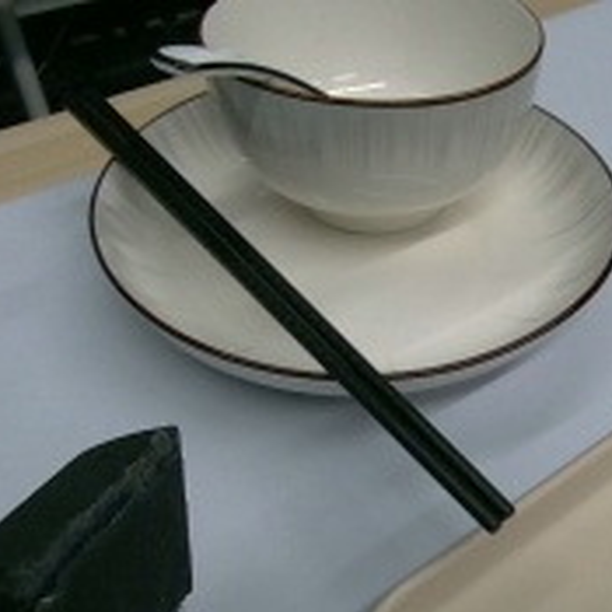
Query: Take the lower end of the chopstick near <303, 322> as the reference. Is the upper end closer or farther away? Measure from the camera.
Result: Farther away.
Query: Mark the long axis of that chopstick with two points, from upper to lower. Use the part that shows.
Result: <74, 89> and <501, 523>
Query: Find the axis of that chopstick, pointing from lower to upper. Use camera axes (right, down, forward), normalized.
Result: (-0.55, -0.55, 0.62)
